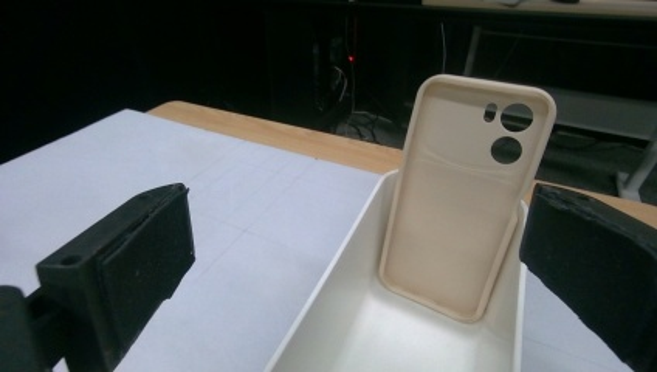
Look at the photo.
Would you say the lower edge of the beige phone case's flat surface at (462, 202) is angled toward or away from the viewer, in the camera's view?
Away from the viewer.
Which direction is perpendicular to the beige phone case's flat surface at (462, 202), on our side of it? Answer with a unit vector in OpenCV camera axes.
x=-0.47, y=0.25, z=-0.85
